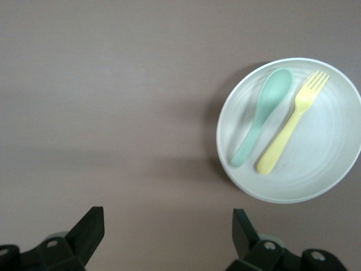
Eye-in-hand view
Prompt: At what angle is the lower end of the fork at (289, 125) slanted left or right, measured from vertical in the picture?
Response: 30° left

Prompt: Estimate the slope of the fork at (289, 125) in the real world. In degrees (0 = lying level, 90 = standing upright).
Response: 1°

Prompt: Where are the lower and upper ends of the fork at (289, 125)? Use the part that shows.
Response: (261, 174) and (321, 71)

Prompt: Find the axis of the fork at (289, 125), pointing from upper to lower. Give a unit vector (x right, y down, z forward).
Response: (-0.44, 0.88, 0.17)

